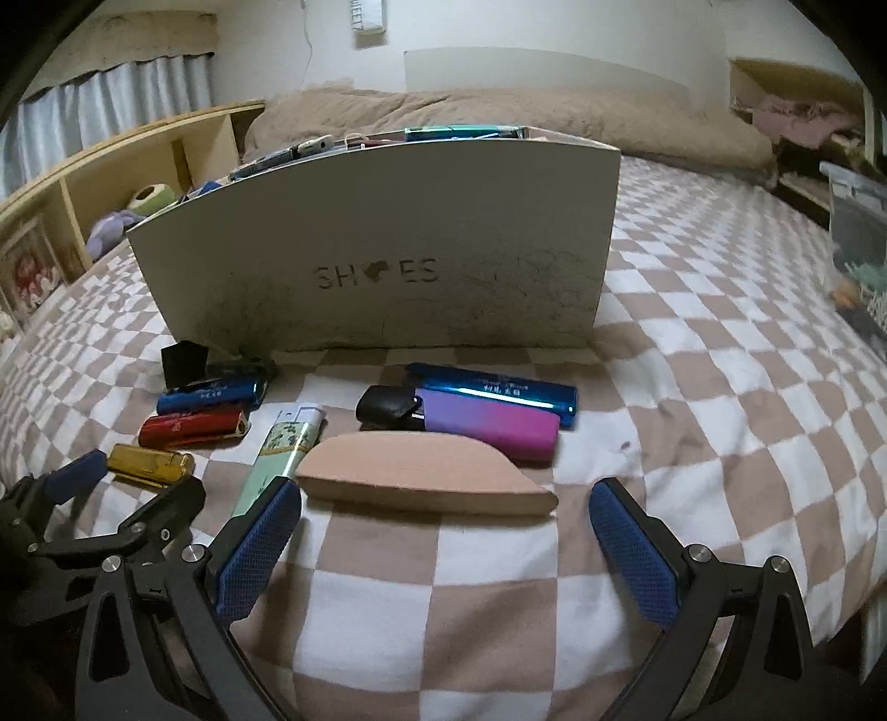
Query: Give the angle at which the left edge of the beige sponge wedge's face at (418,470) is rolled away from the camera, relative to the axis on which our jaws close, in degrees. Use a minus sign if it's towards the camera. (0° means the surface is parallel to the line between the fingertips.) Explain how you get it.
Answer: Normal (right, down, forward): (-0.07, -0.77, -0.63)
Line between the fingertips: (1.00, 0.00, -0.01)
Result: 4
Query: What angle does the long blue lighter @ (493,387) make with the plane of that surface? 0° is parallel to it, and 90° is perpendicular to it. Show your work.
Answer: Ends: left (406,371); right (579,402)
Axis, right to left (right, down, forward): (-0.93, -0.15, 0.32)
Other normal: (-0.07, -0.77, -0.63)
Result: 1°
